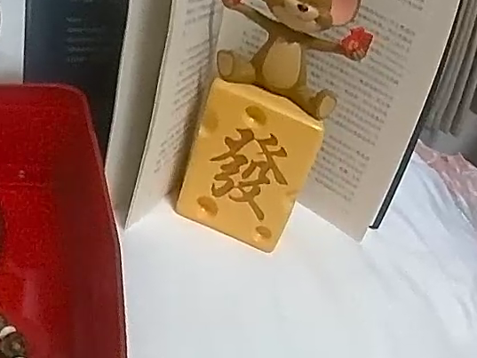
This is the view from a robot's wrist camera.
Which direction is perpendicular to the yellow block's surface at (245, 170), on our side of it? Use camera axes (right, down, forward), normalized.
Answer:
(-0.10, 0.38, -0.92)
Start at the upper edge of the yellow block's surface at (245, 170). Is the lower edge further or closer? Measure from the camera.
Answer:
further
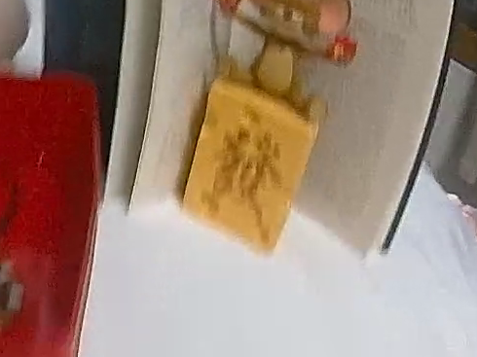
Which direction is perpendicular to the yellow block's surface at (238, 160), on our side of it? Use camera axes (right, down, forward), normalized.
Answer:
(-0.23, 0.29, -0.93)
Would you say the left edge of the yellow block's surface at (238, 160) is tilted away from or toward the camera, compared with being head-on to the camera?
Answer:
away
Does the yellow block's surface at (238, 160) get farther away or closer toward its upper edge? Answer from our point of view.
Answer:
closer
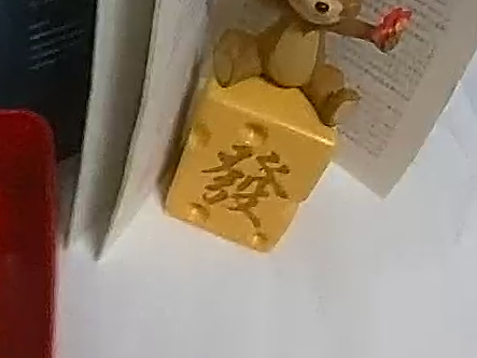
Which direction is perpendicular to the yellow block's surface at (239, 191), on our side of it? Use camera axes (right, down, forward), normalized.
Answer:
(-0.20, 0.73, -0.65)
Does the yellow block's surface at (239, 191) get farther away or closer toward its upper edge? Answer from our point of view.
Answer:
closer
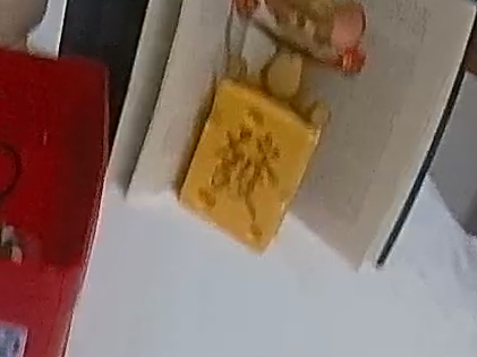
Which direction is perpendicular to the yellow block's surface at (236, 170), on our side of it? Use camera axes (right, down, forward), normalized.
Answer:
(-0.26, 0.21, -0.94)
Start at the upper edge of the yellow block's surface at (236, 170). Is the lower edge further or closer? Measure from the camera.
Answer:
further
